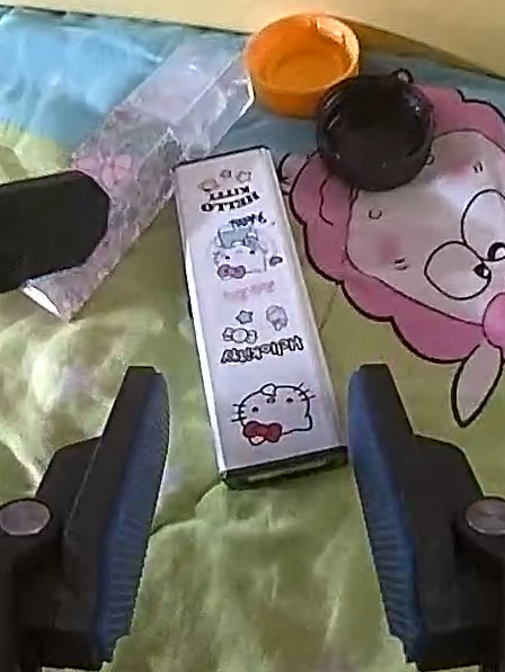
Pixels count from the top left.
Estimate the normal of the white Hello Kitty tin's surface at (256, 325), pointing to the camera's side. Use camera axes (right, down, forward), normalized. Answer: x=-0.15, y=-0.41, z=-0.90
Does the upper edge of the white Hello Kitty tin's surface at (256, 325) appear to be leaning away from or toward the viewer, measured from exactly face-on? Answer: away
